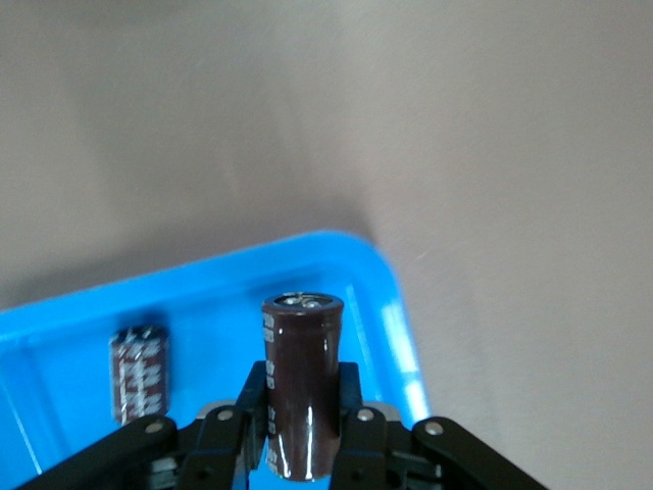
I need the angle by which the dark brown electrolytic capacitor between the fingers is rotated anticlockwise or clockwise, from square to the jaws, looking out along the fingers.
1° clockwise
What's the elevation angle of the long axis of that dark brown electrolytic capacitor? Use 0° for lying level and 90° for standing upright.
6°
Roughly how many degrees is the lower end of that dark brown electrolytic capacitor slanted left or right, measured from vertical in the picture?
0°
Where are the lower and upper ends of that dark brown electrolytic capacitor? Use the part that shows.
(303, 480) and (302, 293)
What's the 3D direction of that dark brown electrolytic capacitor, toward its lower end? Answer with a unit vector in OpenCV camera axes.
(0.00, 1.00, 0.04)
